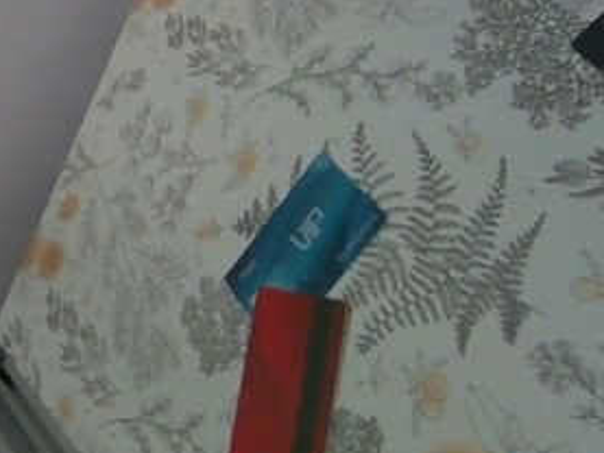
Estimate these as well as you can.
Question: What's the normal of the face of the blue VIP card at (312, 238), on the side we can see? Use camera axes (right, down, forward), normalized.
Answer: (-0.72, -0.26, -0.64)

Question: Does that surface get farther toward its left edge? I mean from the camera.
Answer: yes

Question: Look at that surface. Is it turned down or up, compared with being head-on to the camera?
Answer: up

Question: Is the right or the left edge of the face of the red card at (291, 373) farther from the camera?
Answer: the left edge

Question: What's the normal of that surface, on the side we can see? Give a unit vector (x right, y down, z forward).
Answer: (-0.72, -0.27, -0.64)

